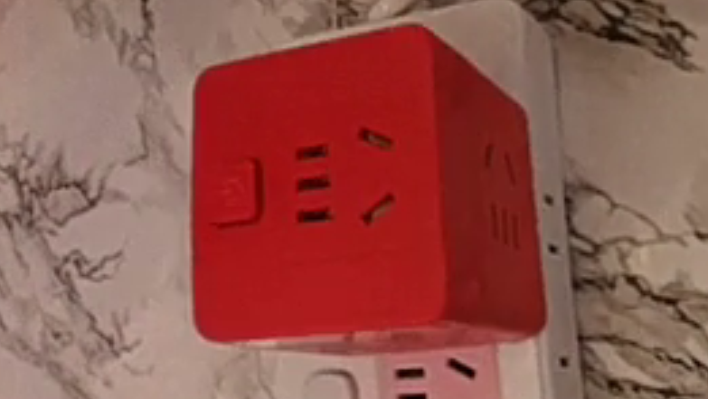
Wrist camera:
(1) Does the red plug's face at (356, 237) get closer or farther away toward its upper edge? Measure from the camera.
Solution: farther away
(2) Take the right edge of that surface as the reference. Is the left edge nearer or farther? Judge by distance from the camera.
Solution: farther
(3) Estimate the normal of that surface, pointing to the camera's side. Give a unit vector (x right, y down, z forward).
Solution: [-0.49, -0.19, -0.85]
